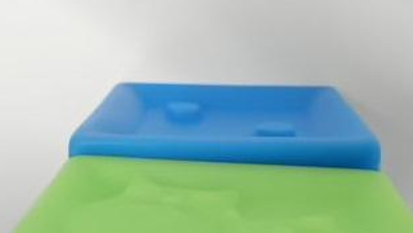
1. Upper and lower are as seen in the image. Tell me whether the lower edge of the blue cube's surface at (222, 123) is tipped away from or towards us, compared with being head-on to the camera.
Towards.
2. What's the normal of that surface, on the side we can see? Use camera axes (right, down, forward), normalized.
(0.01, -0.98, -0.21)
